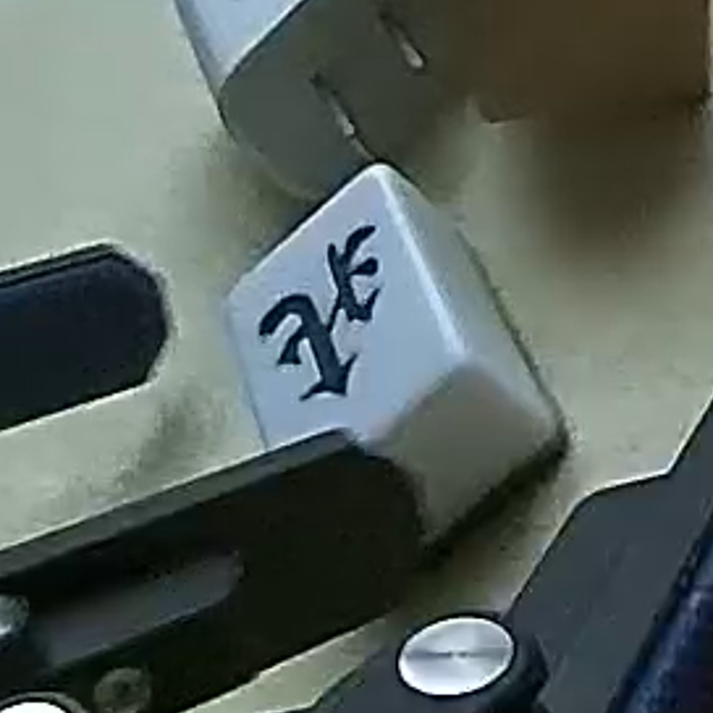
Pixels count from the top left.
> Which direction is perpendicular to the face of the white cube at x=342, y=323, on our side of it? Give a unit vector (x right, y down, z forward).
(-0.66, -0.43, -0.62)
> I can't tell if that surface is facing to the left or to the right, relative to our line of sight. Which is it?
to the left
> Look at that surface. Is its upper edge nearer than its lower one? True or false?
false
